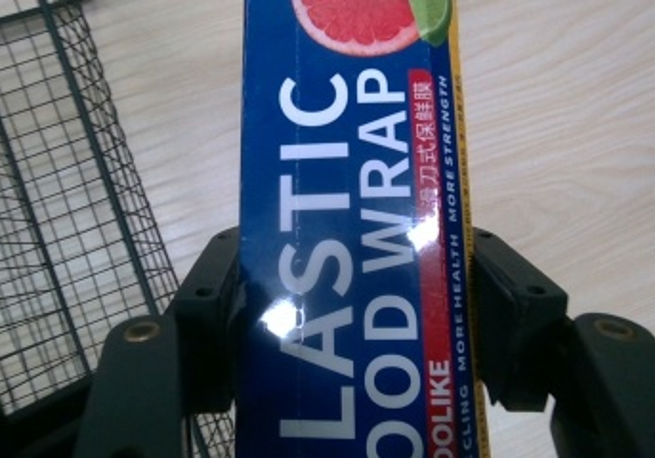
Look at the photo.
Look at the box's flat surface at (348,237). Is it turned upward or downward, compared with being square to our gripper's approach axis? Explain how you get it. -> Normal (right, down, forward): x=0.00, y=-0.16, z=-0.99
Fingers: x=-0.04, y=-0.30, z=0.95
Result: up
